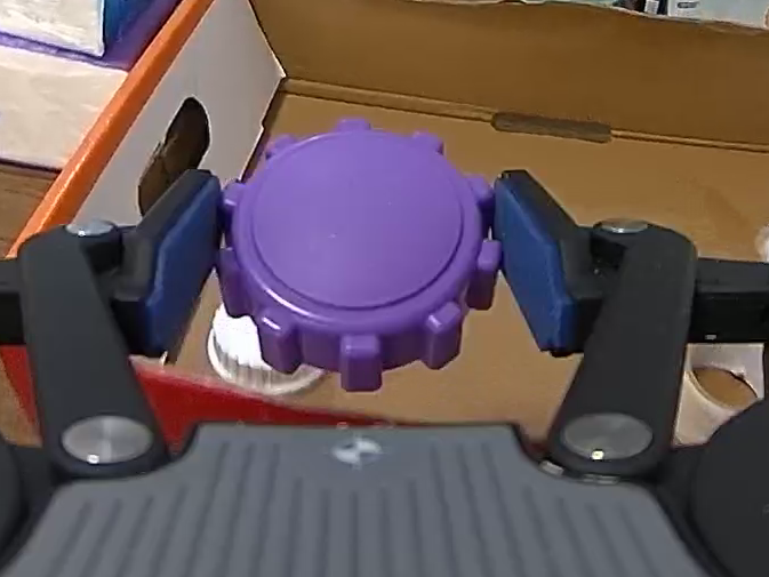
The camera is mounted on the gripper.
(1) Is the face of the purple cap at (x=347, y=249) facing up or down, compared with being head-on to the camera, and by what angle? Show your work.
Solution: Normal (right, down, forward): [0.03, -0.41, -0.91]
Result: 27° up.
